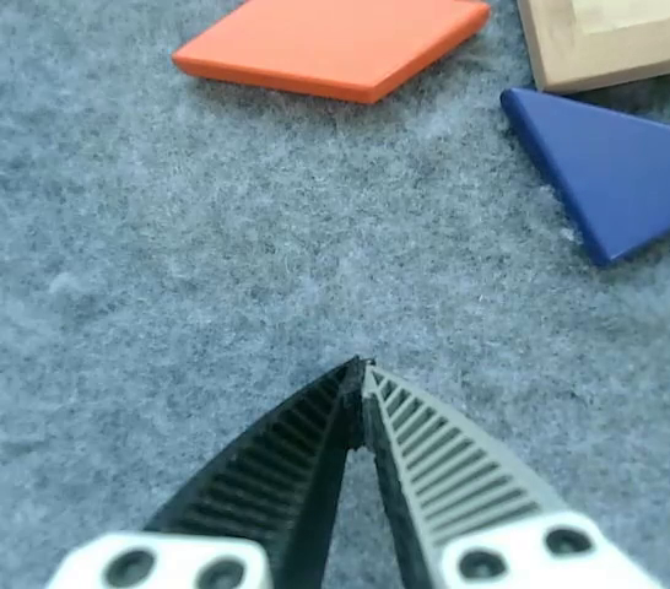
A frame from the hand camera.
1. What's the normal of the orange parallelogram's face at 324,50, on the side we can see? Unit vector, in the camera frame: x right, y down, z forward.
x=-0.18, y=-0.06, z=-0.98
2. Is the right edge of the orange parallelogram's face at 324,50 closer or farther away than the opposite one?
Closer.
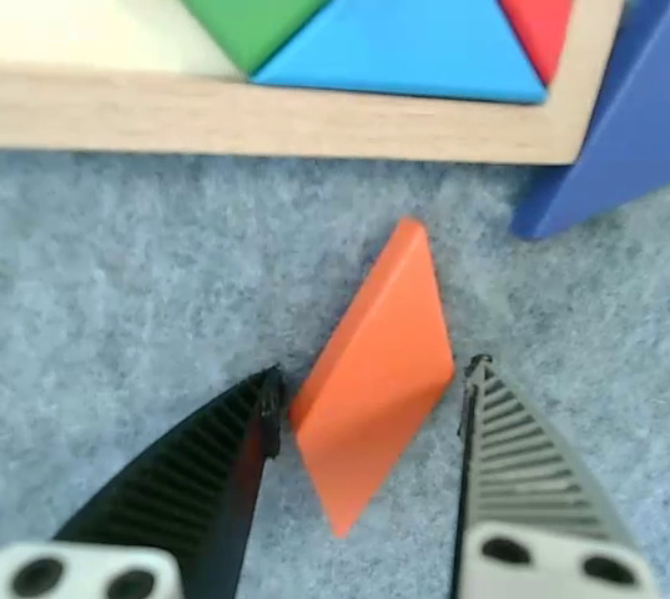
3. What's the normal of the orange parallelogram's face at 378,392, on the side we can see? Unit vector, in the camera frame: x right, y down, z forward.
x=0.29, y=0.46, z=-0.84
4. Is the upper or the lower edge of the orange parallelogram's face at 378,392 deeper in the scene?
Lower.
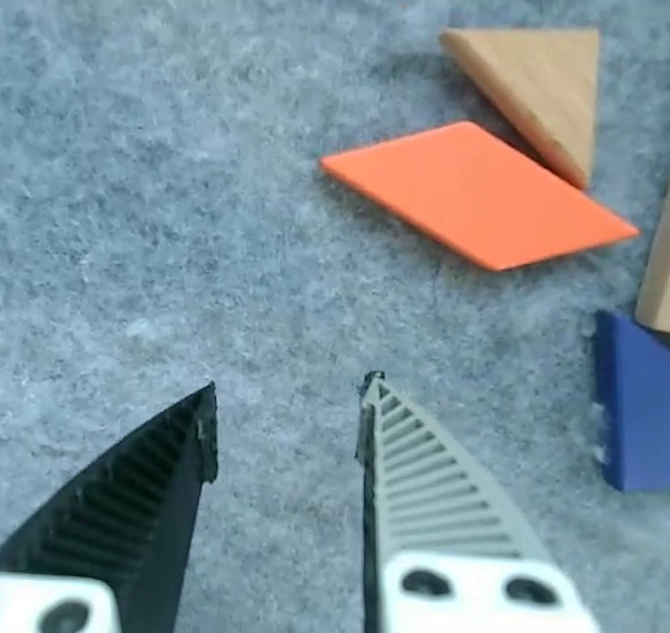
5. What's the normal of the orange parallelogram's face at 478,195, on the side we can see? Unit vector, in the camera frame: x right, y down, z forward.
x=0.11, y=0.17, z=-0.98
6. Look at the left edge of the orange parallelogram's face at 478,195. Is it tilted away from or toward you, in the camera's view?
Toward.
